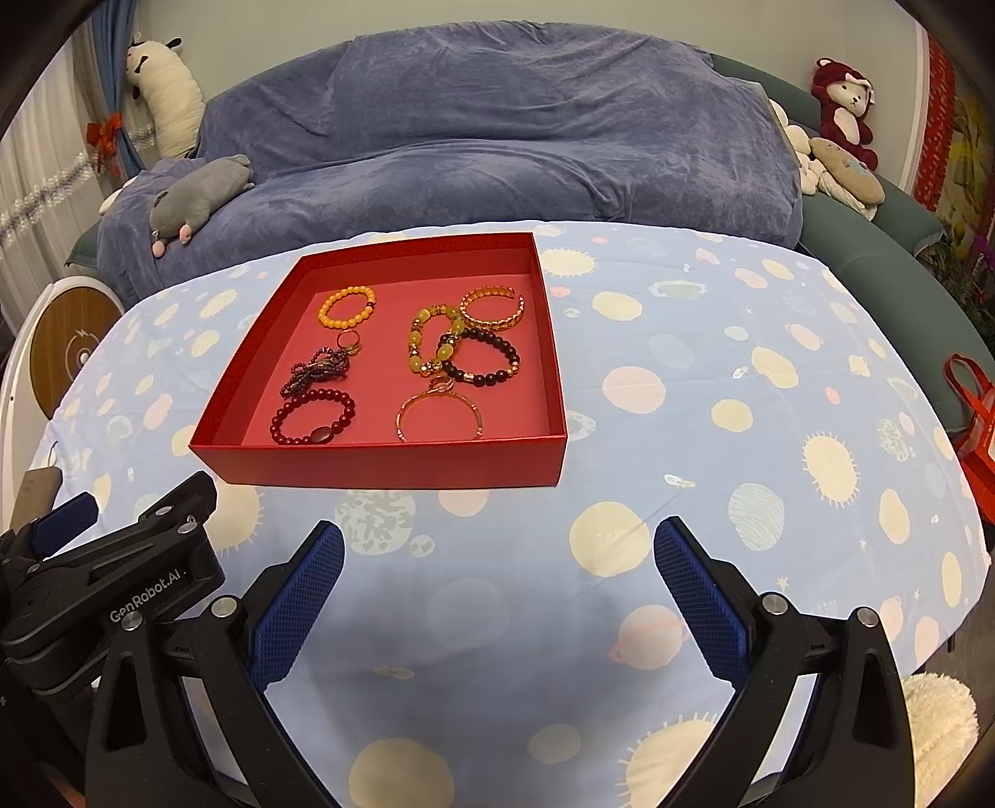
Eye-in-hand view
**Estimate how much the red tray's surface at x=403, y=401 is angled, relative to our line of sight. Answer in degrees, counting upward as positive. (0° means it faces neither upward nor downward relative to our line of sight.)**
42

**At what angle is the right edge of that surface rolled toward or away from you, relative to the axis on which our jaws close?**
toward by 2°

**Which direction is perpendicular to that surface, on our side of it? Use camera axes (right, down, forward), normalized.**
[-0.04, -0.64, -0.77]

